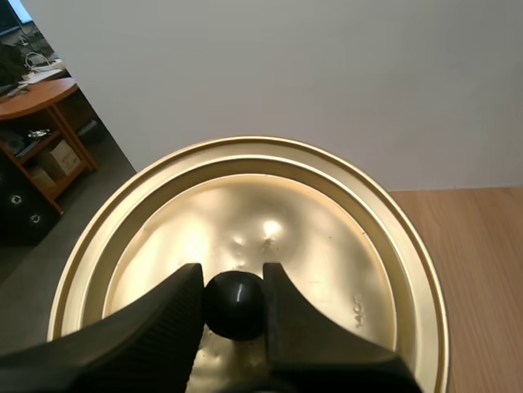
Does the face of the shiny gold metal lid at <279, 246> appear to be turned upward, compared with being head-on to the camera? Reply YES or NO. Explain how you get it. Normal (right, down, forward): [-0.11, -0.38, -0.92]
Result: YES
